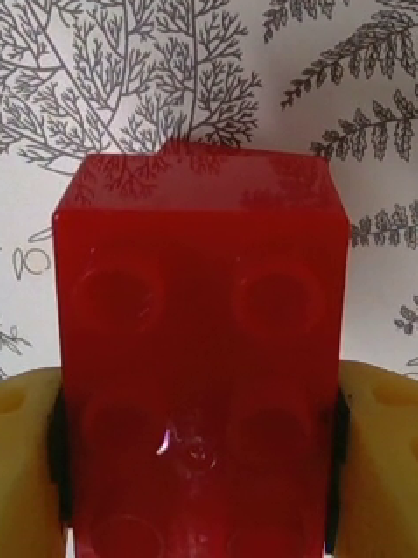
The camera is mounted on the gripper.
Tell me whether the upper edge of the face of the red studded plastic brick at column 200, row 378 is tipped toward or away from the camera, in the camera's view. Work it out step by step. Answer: Normal (right, down, forward): x=0.02, y=0.37, z=-0.93
Result: toward
